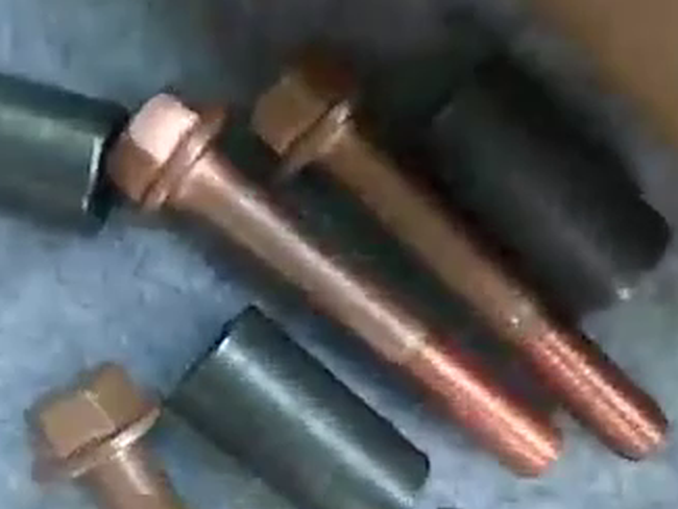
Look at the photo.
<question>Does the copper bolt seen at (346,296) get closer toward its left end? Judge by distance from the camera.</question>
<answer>yes</answer>
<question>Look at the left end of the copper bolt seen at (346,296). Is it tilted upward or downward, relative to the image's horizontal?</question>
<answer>up</answer>
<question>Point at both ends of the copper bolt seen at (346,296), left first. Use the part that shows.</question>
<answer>(128,125) and (554,459)</answer>
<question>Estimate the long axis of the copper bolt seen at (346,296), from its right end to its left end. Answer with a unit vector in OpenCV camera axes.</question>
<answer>(-0.78, -0.62, -0.11)</answer>
